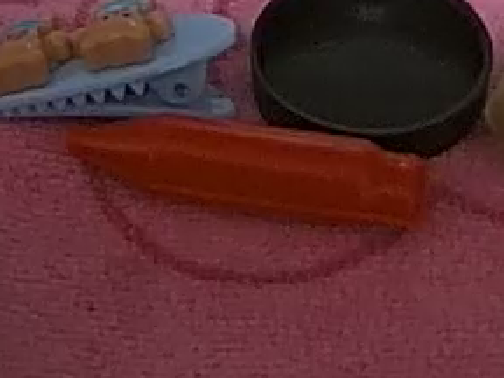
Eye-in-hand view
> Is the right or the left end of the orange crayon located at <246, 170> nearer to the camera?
right
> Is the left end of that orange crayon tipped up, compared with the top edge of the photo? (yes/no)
yes
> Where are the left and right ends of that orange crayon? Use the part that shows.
<64, 140> and <429, 197>
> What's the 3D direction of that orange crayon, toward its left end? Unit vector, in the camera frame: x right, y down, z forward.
(-0.97, -0.15, 0.19)
